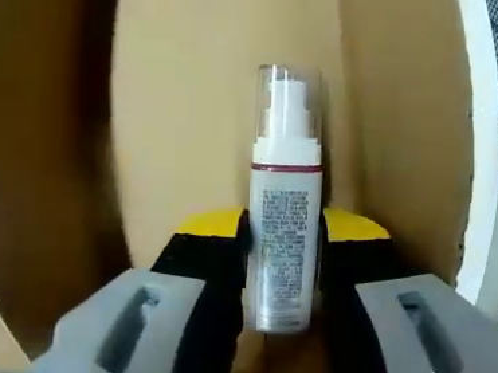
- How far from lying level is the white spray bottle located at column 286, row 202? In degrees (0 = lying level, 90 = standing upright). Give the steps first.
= Ends: upper column 290, row 66; lower column 281, row 334
Axis, lower to upper (right, down, forward): [0.06, -1.00, -0.01]
Up: [-0.04, 0.26, -0.96]
Result: 15°
